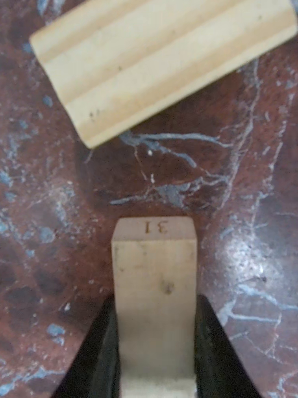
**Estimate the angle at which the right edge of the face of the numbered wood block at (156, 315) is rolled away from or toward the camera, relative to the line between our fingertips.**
1° away from the camera

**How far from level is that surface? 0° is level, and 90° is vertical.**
1°

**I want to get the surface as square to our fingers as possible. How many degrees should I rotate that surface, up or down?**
Turn it 14° down

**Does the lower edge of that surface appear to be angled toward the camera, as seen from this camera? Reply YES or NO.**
NO

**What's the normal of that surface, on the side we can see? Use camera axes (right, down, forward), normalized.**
[-0.02, 0.35, -0.94]

